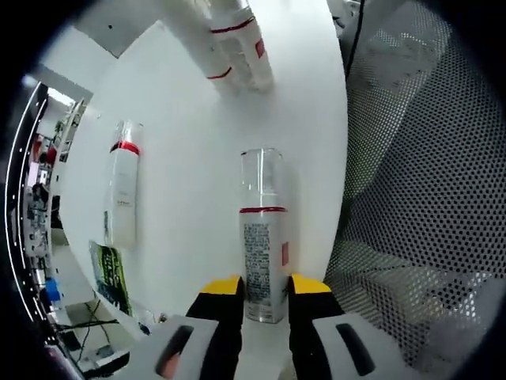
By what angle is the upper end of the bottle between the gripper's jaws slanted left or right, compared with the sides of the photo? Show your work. Ends: upper (260, 149); lower (266, 323)
Result: 2 degrees left
